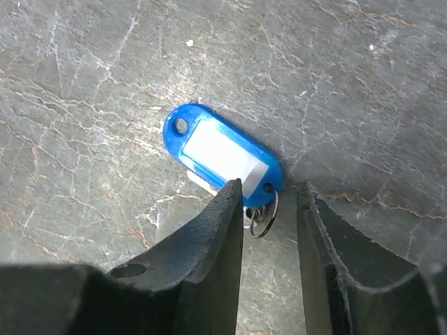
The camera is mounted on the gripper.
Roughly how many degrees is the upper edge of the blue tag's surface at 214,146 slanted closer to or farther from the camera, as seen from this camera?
closer to the camera by 4°
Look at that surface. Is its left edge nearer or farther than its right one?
farther
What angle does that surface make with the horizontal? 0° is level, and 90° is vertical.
6°
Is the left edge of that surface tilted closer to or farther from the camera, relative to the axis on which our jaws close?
farther from the camera
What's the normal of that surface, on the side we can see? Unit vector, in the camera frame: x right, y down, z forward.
x=-0.35, y=0.11, z=-0.93
